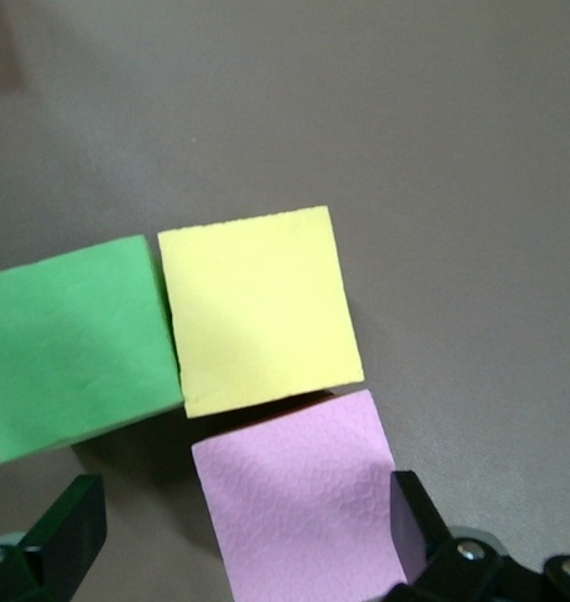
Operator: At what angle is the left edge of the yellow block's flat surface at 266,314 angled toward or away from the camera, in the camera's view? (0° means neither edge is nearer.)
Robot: 2 deg toward.
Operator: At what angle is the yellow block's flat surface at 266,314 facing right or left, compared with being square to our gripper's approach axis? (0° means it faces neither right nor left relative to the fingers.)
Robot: 4 deg right.
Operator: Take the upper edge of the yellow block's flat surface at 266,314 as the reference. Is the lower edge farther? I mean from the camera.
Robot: No.
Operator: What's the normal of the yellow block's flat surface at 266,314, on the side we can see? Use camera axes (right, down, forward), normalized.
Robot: x=0.08, y=-0.20, z=-0.98
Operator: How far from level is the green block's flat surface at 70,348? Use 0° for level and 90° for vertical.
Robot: 1 deg.
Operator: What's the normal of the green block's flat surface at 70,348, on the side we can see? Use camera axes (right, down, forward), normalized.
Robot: x=0.09, y=-0.20, z=-0.98
